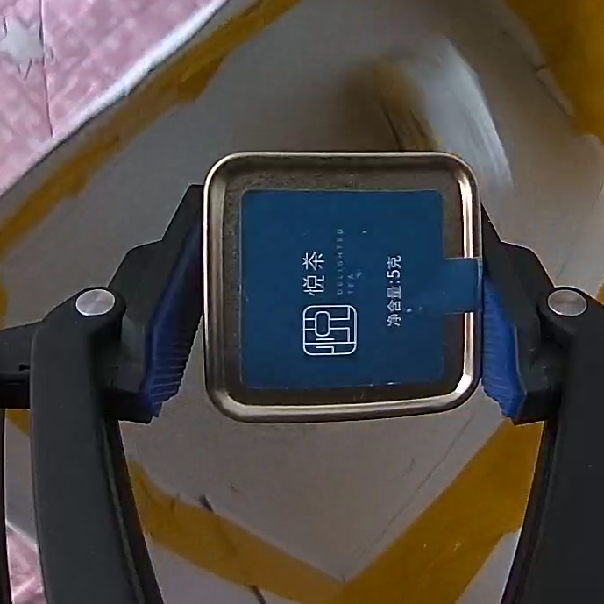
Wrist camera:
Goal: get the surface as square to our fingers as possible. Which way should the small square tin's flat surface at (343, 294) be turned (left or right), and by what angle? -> turn it 4° left
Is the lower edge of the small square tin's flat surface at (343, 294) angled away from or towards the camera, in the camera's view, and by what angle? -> 6° away
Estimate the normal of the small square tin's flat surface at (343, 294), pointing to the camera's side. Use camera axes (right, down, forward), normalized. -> x=0.02, y=0.12, z=-0.99
